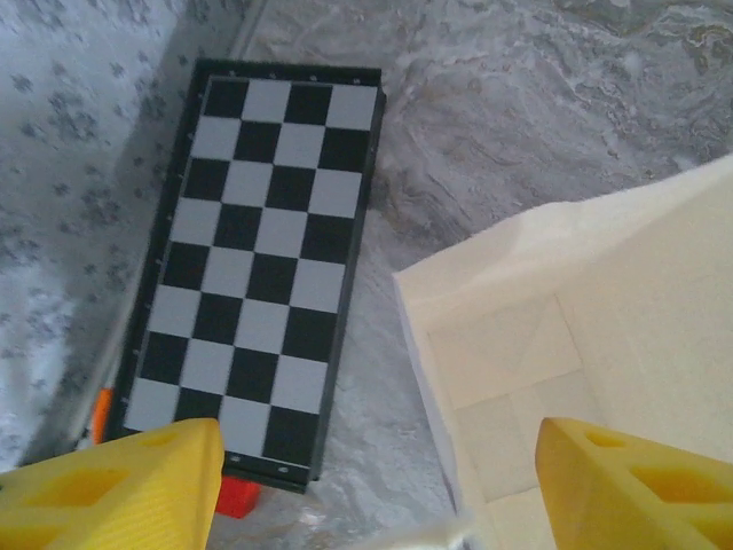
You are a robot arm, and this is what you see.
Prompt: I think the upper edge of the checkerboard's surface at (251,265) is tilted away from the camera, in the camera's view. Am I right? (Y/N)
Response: Y

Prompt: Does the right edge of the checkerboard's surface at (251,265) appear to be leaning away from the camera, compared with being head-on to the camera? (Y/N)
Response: N

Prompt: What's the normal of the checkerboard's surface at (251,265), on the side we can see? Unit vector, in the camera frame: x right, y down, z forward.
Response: (-0.16, -0.18, -0.97)

